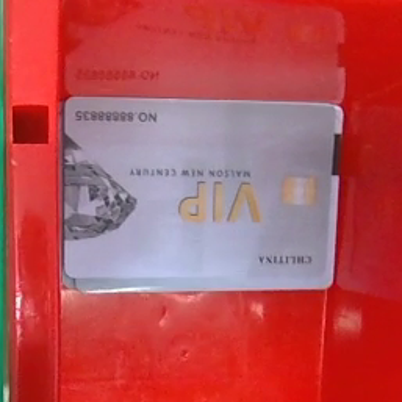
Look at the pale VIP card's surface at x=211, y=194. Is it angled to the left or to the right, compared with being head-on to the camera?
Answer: to the right
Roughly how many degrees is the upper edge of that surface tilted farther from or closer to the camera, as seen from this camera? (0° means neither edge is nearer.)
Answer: 6 degrees farther from the camera
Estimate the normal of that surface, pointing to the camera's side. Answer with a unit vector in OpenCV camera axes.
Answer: (0.33, -0.10, -0.94)
